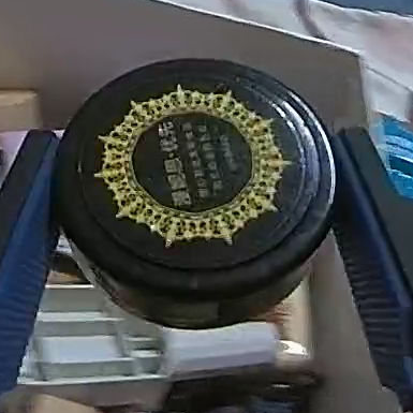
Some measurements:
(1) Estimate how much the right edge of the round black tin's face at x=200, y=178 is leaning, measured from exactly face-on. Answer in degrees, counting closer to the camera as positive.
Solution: 0
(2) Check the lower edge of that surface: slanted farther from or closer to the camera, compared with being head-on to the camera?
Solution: Closer to the camera.
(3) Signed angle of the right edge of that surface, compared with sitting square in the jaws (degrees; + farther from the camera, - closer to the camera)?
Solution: -1
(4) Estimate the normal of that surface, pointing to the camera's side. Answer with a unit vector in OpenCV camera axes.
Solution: (0.01, -0.44, -0.90)
